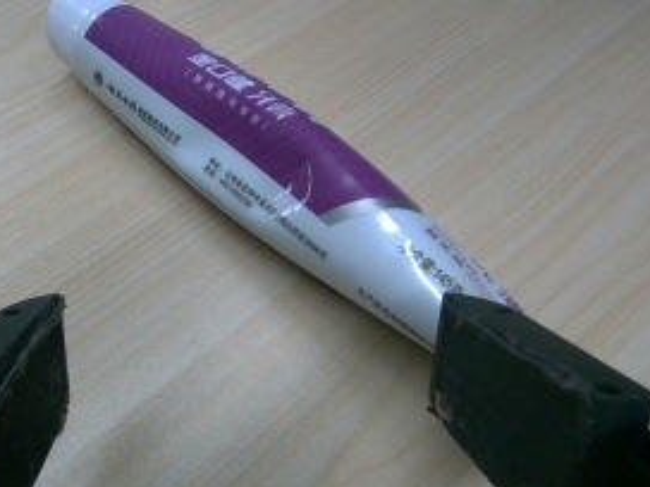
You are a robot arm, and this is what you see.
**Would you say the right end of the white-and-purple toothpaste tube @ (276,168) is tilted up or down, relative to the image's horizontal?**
Down

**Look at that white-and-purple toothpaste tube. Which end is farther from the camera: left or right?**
Left

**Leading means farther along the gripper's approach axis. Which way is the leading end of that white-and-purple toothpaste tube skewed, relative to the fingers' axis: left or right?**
Left

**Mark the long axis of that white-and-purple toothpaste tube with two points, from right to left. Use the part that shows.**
(490,331) and (54,1)

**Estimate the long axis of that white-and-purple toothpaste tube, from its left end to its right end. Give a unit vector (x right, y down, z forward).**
(0.75, 0.61, -0.25)

